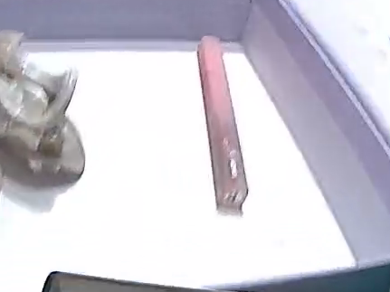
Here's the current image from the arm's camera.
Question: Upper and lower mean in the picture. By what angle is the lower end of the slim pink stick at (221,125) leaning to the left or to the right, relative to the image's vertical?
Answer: Right by 9°.

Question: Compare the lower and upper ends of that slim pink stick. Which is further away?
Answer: Upper.

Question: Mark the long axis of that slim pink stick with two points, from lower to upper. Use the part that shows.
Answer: (234,213) and (206,37)

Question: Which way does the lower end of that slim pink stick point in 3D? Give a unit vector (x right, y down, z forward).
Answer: (0.07, 0.70, -0.71)

